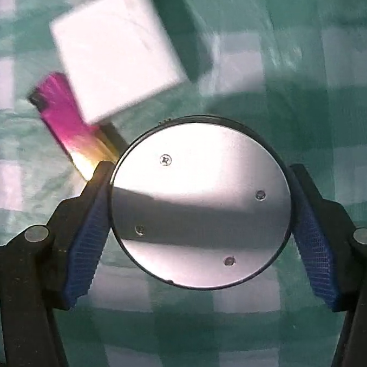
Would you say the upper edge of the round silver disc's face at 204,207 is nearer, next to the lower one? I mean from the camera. Yep.
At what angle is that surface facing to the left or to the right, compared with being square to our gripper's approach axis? 3 degrees left.
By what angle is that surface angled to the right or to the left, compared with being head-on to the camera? 2 degrees left.
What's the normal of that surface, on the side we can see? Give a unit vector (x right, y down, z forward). x=-0.10, y=0.19, z=-0.98
